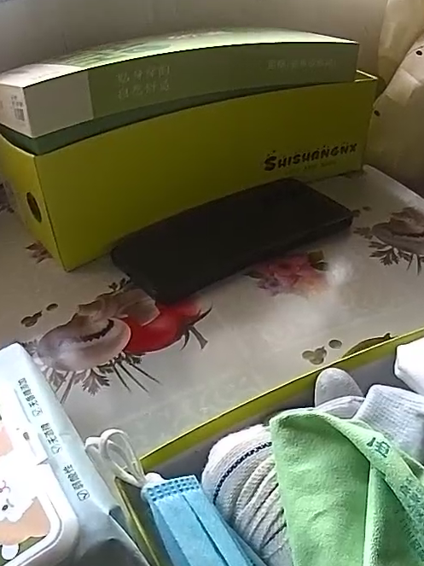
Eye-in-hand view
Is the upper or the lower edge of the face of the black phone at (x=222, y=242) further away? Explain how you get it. Normal (right, down, forward): x=-0.05, y=-0.76, z=-0.65
Result: upper
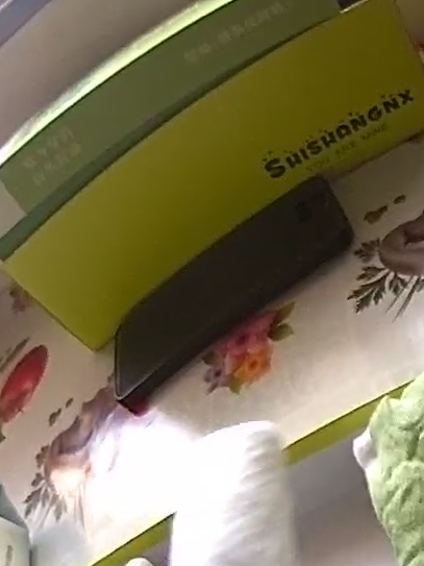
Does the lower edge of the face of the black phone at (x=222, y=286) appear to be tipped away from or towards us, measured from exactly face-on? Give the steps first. Normal (right, down, forward): x=-0.61, y=-0.62, z=-0.50
Result: towards
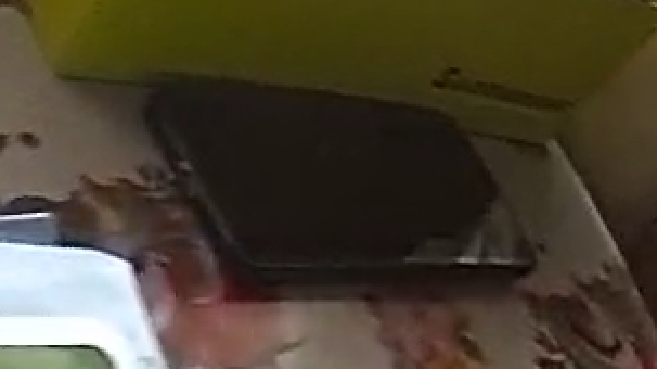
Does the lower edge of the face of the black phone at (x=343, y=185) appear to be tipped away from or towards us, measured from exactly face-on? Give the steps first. Normal (right, down, forward): x=0.58, y=-0.59, z=-0.56
Result: towards
